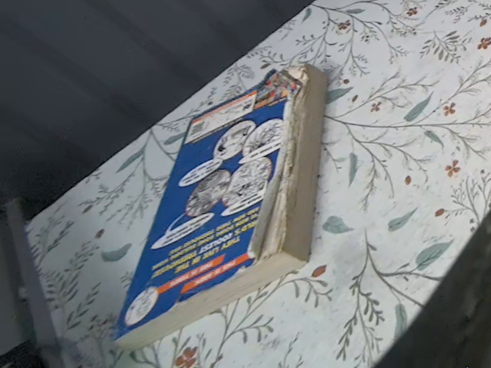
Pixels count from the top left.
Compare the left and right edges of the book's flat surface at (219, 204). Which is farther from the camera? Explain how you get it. Normal (right, down, forward): [-0.65, -0.47, -0.59]
Result: the left edge
